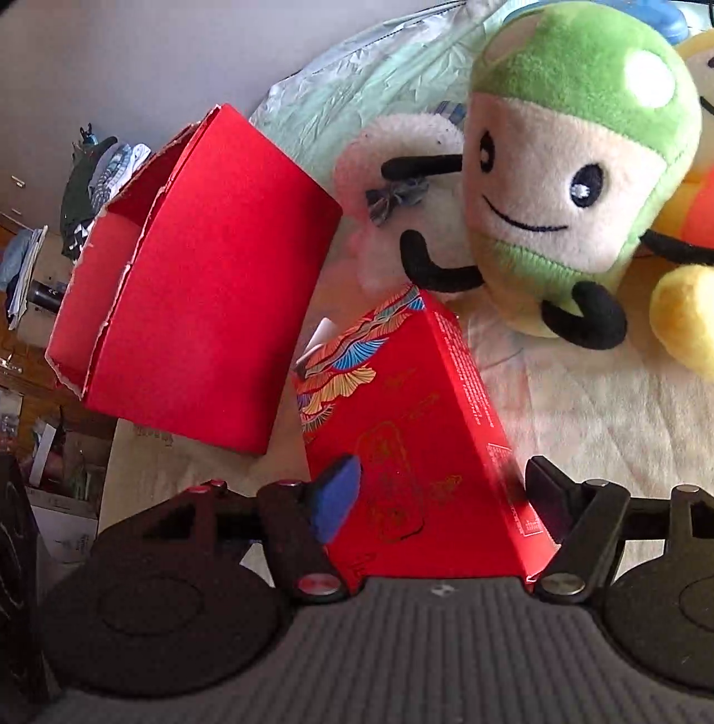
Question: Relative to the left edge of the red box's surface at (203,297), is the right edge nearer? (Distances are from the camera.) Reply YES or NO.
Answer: NO

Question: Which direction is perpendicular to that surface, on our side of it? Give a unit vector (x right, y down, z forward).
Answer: [0.76, 0.06, -0.64]

